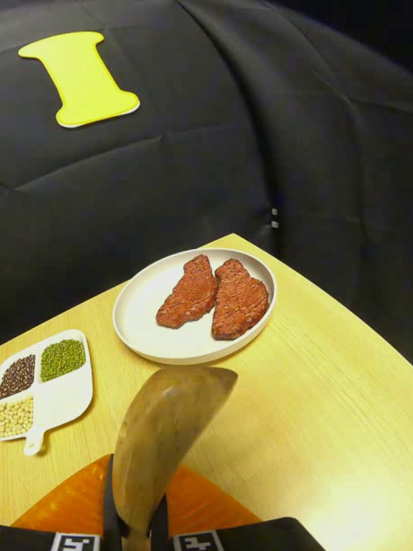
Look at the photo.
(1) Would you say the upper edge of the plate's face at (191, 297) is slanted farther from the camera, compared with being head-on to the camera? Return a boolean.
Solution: true
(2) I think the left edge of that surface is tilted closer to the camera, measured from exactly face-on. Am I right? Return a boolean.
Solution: false
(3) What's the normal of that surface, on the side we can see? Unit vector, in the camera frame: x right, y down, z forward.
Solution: [-0.38, -0.72, -0.59]
